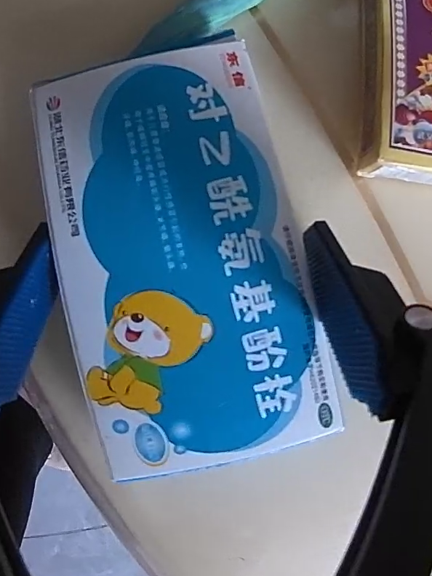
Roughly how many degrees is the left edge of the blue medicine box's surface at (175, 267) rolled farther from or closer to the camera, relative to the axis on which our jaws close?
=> farther by 2 deg
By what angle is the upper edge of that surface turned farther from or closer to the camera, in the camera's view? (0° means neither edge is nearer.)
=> closer by 1 deg
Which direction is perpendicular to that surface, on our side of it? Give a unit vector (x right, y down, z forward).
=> (0.04, 0.06, -1.00)
